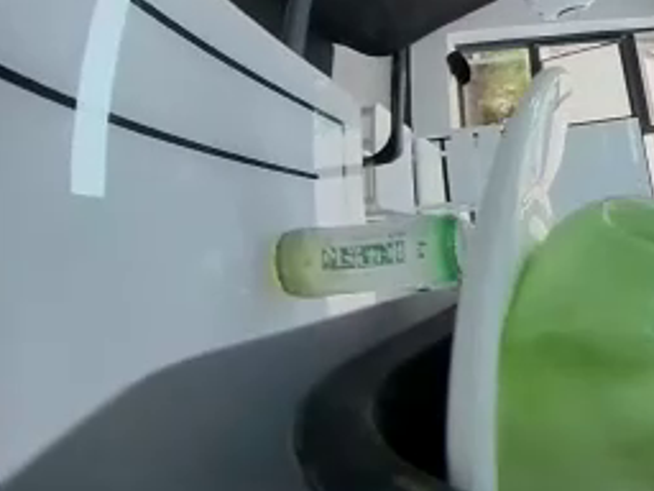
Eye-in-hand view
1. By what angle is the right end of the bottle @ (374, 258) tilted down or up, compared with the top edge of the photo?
up by 5 deg
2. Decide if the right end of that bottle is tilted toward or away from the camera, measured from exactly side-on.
toward
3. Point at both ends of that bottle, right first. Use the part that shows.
(466, 248) and (275, 264)
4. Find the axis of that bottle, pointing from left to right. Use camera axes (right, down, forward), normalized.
(0.87, -0.07, -0.48)
